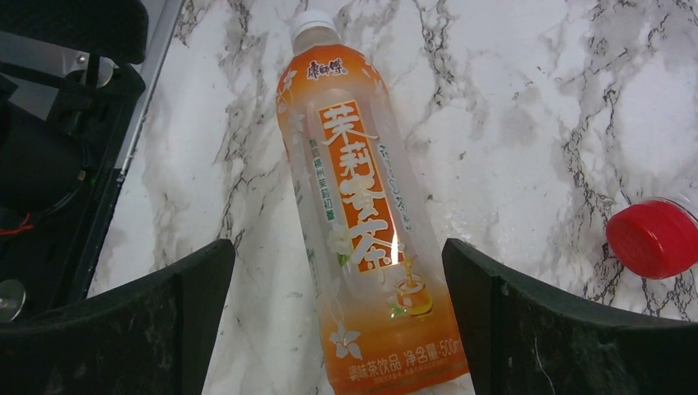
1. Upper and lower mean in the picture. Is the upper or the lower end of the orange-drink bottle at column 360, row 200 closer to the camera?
the lower end
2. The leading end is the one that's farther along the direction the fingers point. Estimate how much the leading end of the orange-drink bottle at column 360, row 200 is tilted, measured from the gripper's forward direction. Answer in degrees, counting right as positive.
-14
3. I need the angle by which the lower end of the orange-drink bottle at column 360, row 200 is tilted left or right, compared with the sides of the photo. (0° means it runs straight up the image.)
right by 16 deg
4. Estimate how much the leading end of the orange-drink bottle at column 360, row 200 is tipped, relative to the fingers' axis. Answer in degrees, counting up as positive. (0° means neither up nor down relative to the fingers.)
17
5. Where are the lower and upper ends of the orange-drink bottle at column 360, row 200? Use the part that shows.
column 413, row 391 and column 306, row 11
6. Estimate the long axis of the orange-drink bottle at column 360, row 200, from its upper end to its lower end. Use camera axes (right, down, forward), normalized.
[0.24, 0.89, -0.39]
